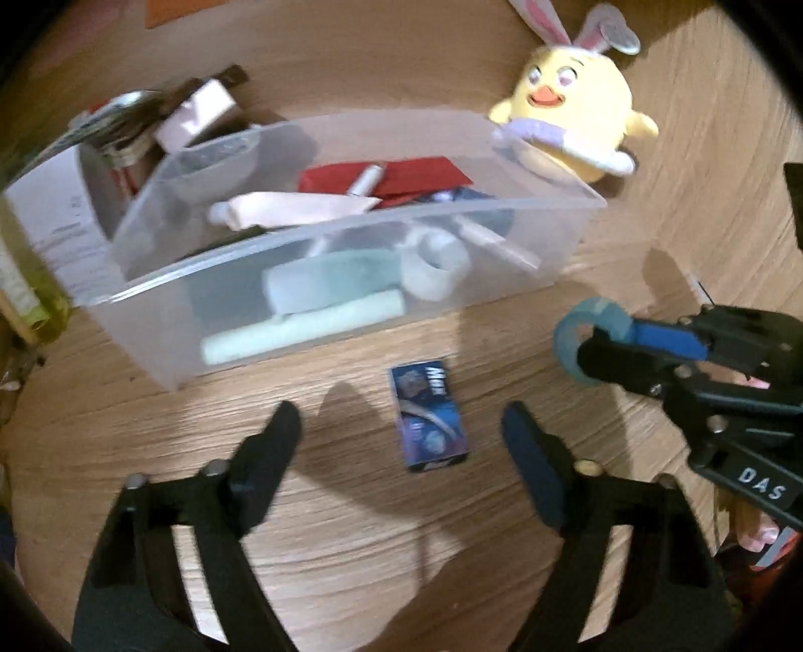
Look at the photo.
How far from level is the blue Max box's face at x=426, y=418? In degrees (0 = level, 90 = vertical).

1 deg

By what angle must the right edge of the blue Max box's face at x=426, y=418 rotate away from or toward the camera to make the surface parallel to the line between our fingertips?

turn it toward the camera by 2 deg

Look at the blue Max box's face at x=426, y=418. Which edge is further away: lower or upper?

upper

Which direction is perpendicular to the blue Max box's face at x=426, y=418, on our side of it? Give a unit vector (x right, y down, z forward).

[0.05, -0.58, -0.81]

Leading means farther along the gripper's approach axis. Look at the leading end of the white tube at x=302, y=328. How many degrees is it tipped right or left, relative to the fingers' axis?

right by 72 deg

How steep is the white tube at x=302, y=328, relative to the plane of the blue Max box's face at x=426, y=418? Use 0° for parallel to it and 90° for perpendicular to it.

2 deg

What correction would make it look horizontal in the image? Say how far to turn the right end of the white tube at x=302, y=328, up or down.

turn it down by 14 deg

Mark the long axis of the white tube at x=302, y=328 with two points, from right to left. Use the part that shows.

x=405, y=304 and x=201, y=354

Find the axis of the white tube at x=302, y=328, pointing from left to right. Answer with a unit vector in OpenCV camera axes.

[0.93, -0.23, 0.27]

